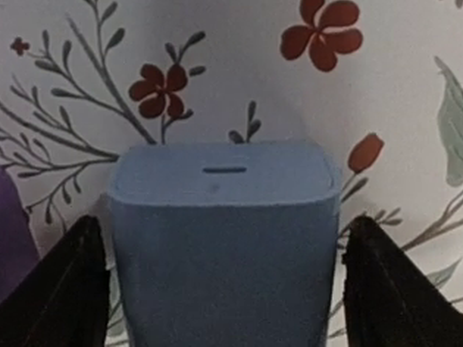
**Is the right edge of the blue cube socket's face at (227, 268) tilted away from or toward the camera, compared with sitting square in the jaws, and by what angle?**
toward the camera by 1°

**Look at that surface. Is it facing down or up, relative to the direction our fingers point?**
up

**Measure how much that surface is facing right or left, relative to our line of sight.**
left by 1°

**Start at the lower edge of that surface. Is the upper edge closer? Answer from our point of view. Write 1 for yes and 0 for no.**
1

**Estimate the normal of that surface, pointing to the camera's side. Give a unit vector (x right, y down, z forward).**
[0.00, 0.37, -0.93]

